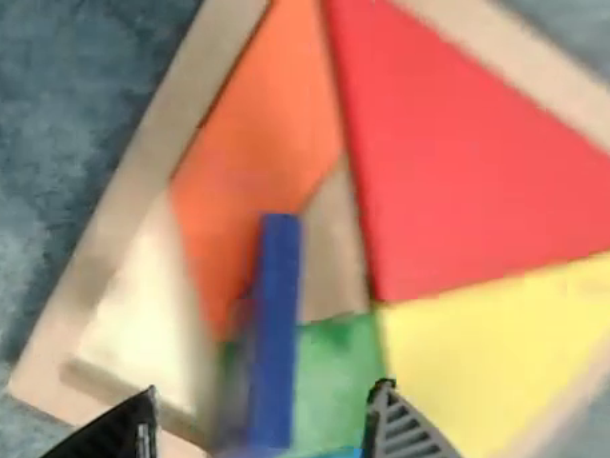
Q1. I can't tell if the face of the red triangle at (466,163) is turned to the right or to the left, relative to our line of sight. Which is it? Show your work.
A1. Normal (right, down, forward): [0.21, 0.20, -0.96]
Result: Right.

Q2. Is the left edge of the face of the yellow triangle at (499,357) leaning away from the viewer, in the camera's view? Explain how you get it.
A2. Normal (right, down, forward): [0.21, 0.24, -0.95]
Result: No.

